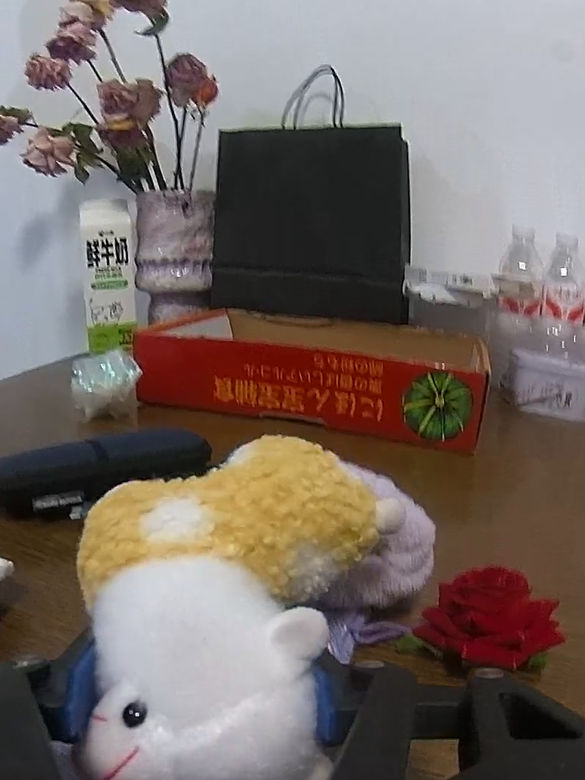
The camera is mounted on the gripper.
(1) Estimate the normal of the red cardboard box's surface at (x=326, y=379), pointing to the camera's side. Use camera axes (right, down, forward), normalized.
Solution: (-0.29, 0.26, -0.92)
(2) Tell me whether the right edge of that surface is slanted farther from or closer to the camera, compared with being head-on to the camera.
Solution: Closer
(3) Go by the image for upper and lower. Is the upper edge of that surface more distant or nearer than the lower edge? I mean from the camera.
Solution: Nearer
